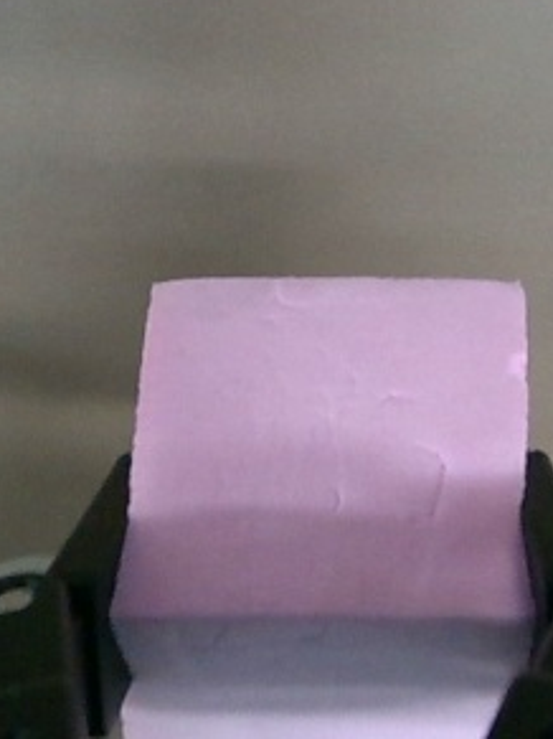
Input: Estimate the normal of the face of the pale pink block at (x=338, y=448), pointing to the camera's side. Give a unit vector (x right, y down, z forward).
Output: [-0.12, -0.32, -0.94]
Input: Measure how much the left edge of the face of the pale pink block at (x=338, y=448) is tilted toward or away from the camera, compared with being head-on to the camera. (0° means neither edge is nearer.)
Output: 4° away
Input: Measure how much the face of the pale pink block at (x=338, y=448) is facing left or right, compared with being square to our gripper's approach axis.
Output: 0°
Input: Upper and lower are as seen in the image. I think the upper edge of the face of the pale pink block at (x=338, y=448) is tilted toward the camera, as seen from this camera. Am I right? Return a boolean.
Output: false
